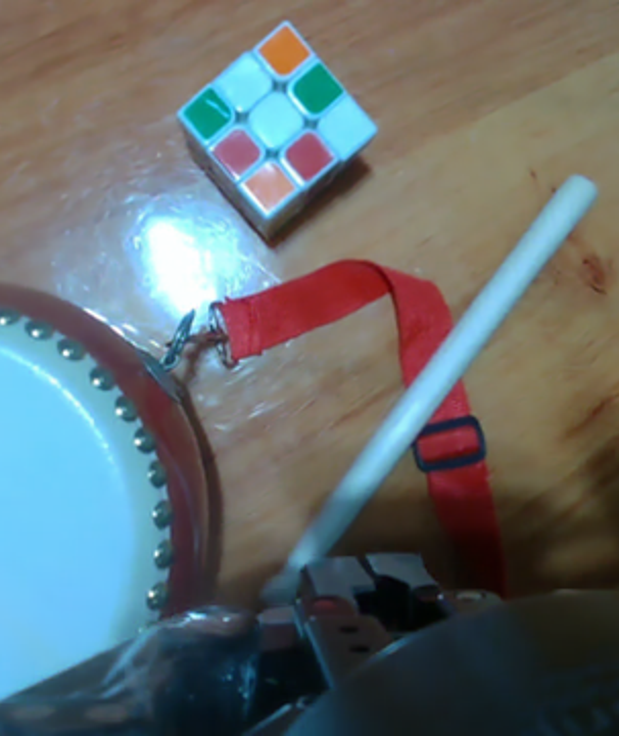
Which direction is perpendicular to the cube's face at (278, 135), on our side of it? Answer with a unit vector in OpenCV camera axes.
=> [0.07, 0.01, -1.00]
